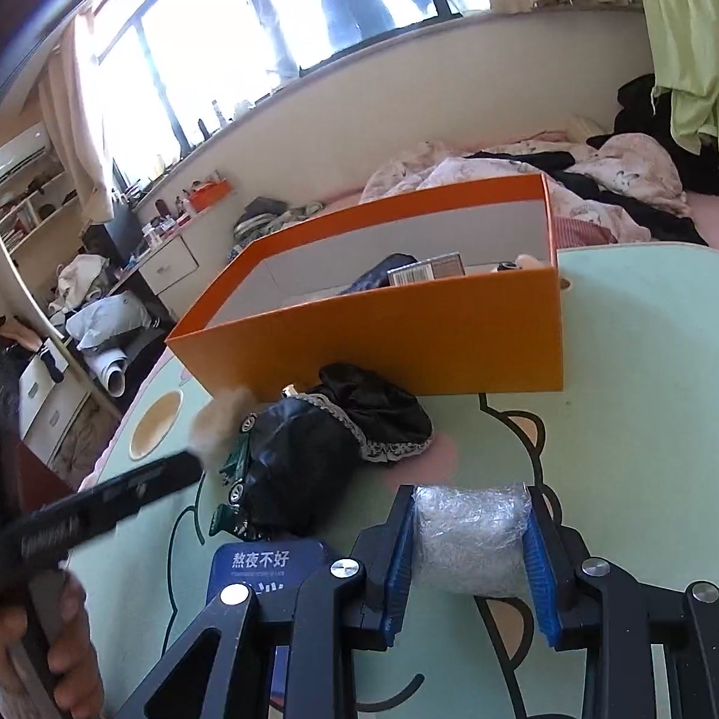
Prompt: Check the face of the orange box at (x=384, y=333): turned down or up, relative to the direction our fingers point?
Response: Down

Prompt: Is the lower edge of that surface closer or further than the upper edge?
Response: Further

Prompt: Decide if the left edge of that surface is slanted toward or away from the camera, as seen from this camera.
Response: Away

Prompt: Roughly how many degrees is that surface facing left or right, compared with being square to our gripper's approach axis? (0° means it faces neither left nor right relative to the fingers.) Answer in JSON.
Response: {"direction": "left", "degrees": 7}

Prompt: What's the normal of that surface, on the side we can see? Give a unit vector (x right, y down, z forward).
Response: x=-0.27, y=0.72, z=-0.63

